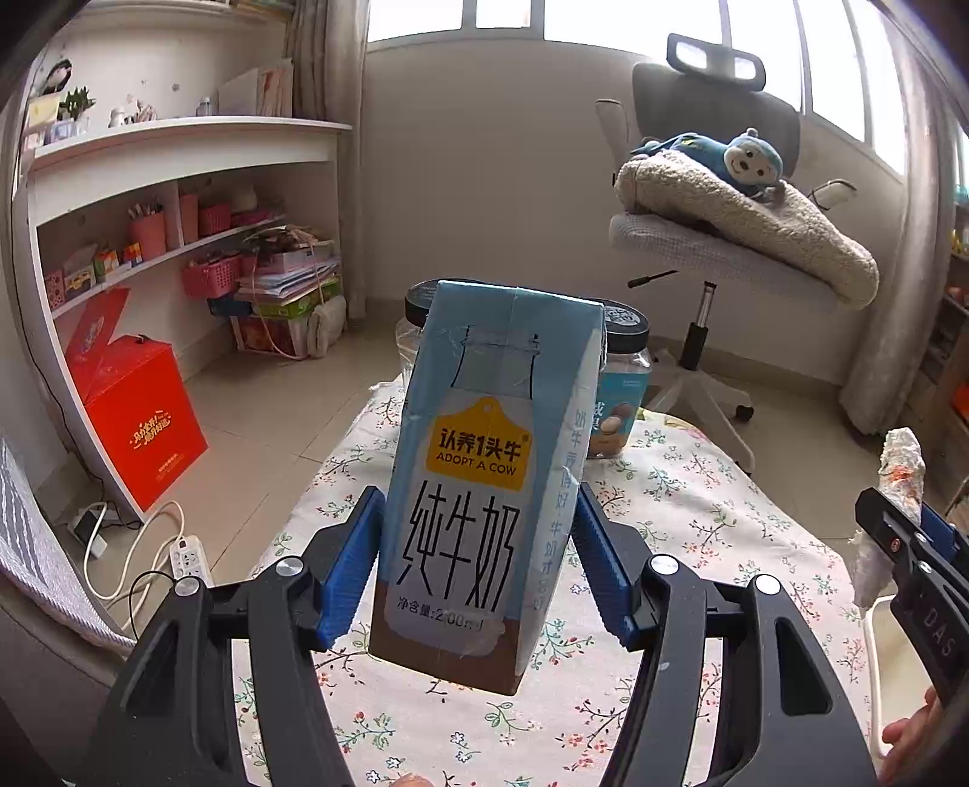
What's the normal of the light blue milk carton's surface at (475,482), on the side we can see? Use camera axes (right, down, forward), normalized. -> (-0.13, -0.18, -0.97)
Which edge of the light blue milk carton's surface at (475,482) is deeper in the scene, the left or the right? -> The left edge.
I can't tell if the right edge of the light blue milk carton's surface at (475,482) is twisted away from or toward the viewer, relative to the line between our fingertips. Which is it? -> Toward the viewer.
